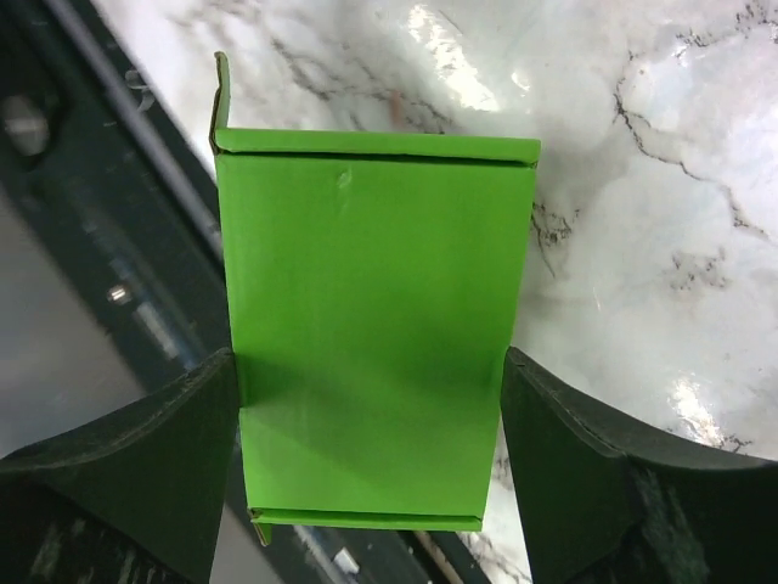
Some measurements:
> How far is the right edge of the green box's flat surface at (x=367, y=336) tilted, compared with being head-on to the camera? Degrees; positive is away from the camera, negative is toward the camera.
-3
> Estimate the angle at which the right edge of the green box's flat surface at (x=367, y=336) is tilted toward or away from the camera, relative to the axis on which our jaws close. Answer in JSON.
{"direction": "none", "degrees": 0}
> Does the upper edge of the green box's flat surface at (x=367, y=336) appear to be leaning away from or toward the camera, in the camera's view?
toward
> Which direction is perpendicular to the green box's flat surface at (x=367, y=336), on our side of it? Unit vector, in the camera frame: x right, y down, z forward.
[0.00, 0.36, -0.93]
